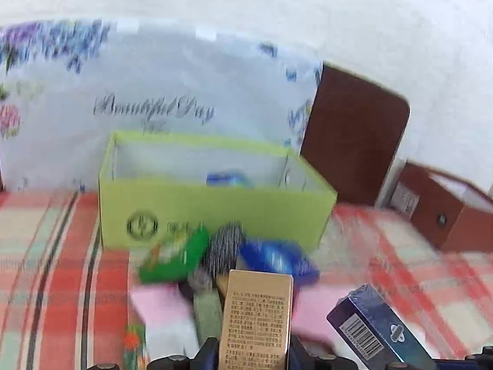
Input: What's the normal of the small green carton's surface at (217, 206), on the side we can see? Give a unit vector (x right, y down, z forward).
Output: x=0.26, y=0.48, z=-0.84
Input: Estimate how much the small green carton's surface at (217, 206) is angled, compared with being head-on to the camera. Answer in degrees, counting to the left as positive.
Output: -13
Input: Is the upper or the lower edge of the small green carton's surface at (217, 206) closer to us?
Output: upper
